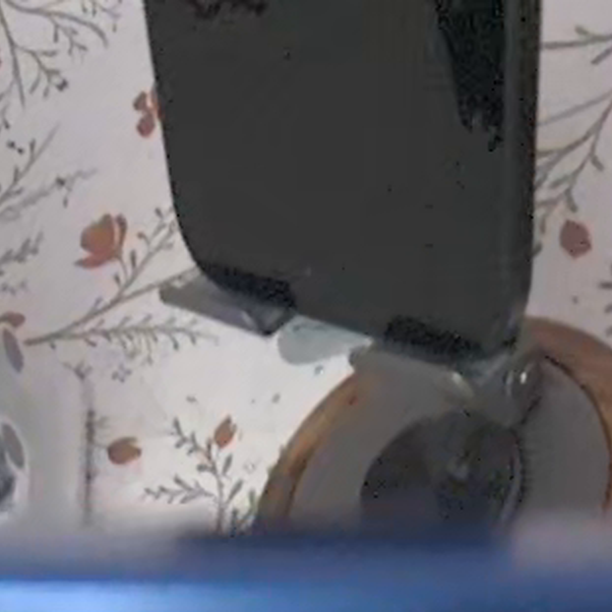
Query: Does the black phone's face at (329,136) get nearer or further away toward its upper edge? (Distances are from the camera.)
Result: Nearer
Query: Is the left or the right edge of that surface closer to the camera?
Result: The right edge
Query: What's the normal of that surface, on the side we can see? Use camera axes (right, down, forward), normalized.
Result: (-0.57, 0.35, -0.74)
